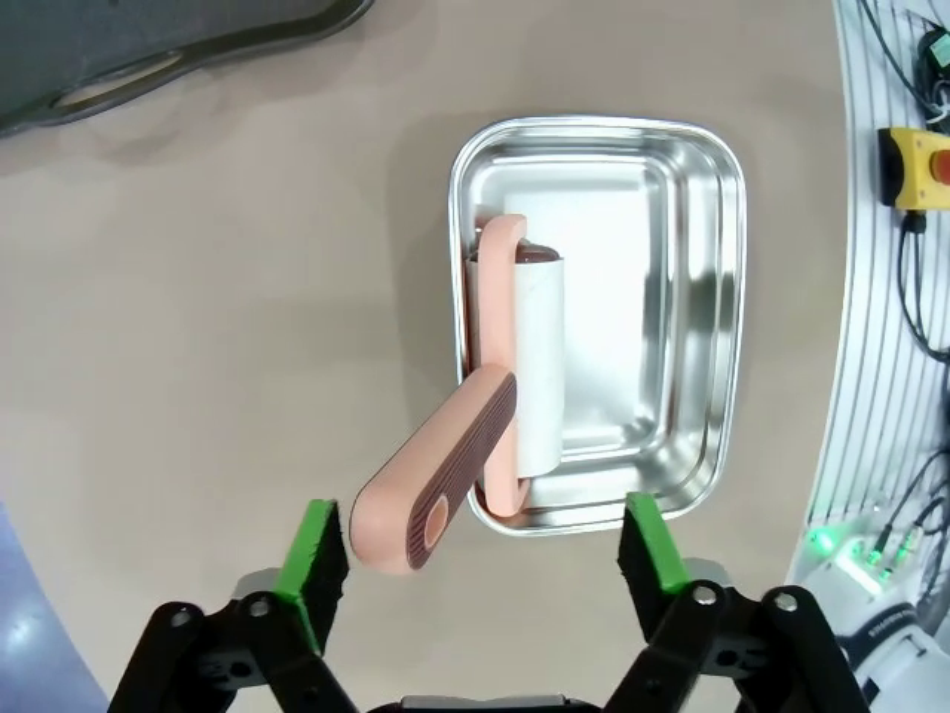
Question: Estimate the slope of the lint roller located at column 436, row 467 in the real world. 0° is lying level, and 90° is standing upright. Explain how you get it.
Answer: Ends: upper column 507, row 369; lower column 365, row 564
Axis, lower to upper (right, down, forward): x=0.31, y=-0.33, z=0.89
Up: x=0.08, y=0.28, z=-0.96
Result: 67°.

